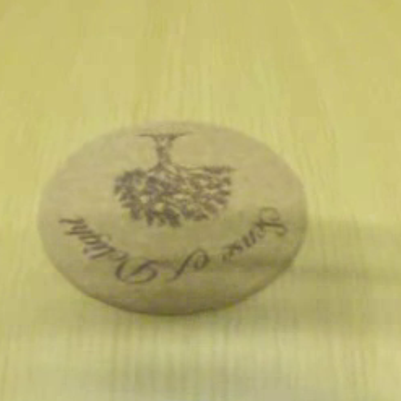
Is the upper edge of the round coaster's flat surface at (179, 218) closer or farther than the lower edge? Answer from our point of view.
Farther.

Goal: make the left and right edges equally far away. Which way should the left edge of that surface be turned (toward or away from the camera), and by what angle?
Turn it toward the camera by 2°.

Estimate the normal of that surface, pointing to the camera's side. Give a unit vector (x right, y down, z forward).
[0.01, -0.63, -0.77]

